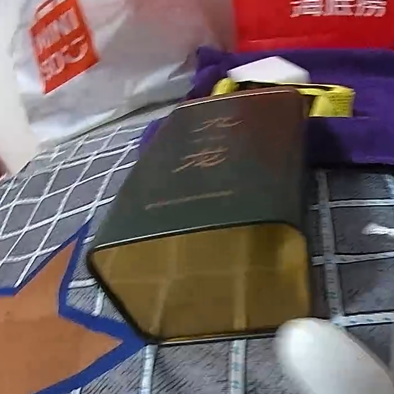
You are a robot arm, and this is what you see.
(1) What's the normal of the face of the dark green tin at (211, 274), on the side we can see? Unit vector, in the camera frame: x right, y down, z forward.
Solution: [-0.18, 0.61, -0.77]
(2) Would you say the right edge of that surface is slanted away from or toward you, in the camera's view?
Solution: Toward.
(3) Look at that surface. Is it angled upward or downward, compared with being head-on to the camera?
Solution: Down.
